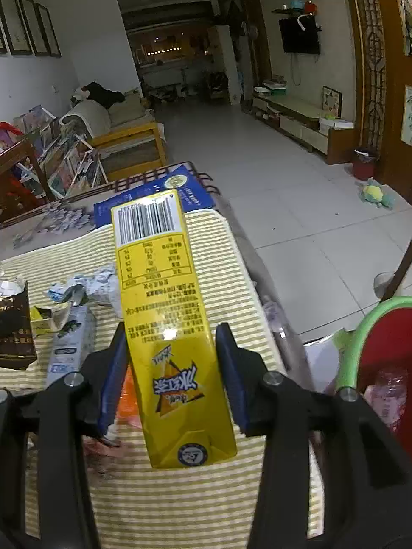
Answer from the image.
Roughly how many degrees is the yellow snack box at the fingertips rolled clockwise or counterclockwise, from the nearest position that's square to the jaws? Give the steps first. Ends: upper (142, 195); lower (200, 466)
Axis, lower to upper (right, down, forward): x=-0.25, y=-0.92, z=0.29
Fingers: x=-0.12, y=-0.29, z=0.95
Result: 15° counterclockwise.
